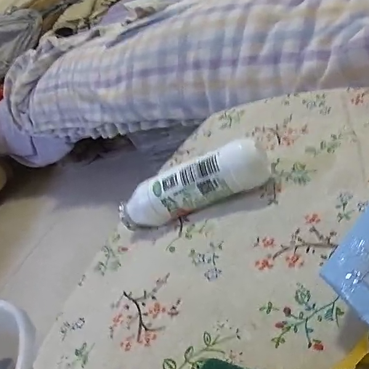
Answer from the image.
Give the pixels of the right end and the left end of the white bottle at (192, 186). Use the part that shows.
(267, 157) and (120, 220)
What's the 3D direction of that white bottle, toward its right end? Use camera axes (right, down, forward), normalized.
x=0.84, y=-0.38, z=-0.38
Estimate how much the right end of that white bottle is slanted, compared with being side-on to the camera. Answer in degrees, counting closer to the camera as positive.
22
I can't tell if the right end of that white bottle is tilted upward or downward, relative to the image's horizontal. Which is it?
upward
